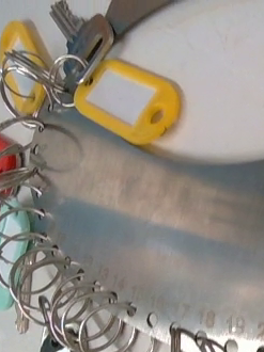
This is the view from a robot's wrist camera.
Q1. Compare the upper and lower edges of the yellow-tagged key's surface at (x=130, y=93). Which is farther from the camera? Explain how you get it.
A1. Normal (right, down, forward): [-0.74, -0.20, -0.64]
Result: the upper edge

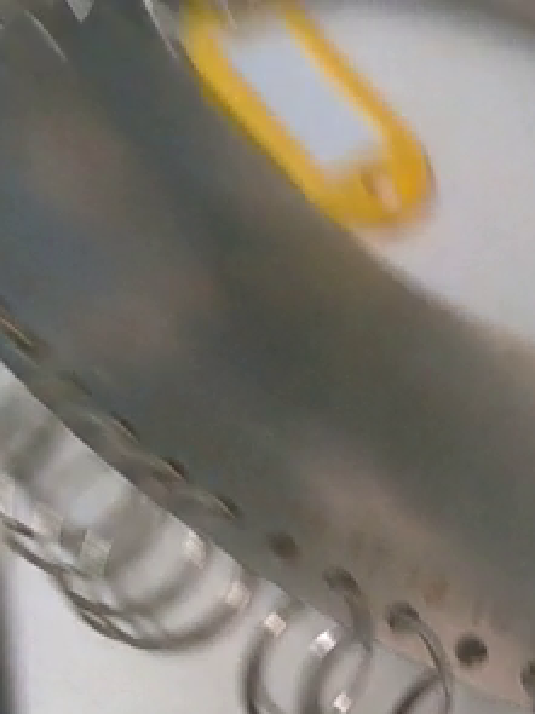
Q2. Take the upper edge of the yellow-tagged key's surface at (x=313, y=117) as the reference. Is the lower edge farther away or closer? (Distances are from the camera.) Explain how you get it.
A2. Normal (right, down, forward): [0.03, -0.48, -0.88]
Result: closer

